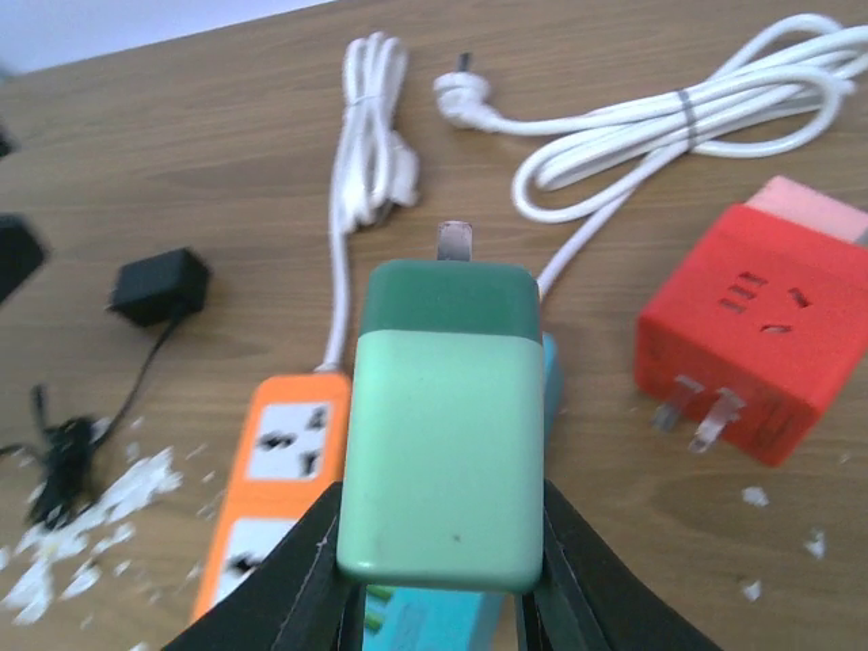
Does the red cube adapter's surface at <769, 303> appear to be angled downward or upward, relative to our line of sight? upward
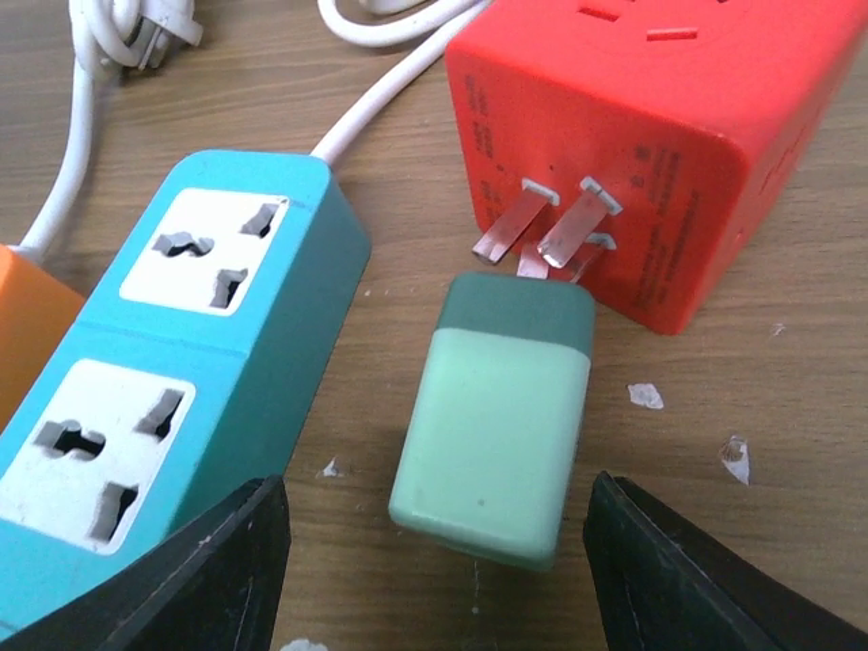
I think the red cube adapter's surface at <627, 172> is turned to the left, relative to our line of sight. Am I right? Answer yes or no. yes
